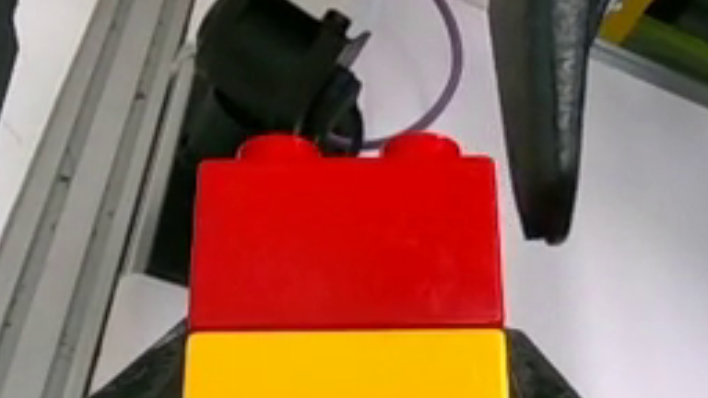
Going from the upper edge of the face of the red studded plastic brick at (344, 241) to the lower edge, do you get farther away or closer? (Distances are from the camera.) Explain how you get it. Normal (right, down, forward): (-0.10, -0.47, -0.87)
Result: closer
